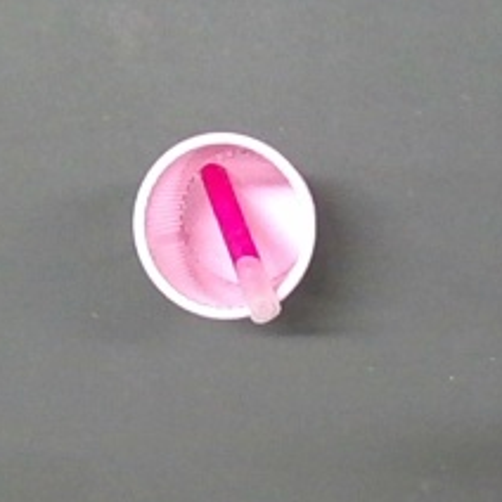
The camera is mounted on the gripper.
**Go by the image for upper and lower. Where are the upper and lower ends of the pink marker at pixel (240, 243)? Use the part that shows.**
(210, 163) and (269, 320)

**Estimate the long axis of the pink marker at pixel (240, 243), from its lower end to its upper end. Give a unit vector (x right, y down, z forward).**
(-0.32, -0.84, 0.44)

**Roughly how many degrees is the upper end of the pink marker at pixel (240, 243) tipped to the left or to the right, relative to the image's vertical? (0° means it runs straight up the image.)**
left by 21°

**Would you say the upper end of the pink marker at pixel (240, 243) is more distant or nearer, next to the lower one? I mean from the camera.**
more distant

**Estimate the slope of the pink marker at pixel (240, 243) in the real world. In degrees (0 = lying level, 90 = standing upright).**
27°

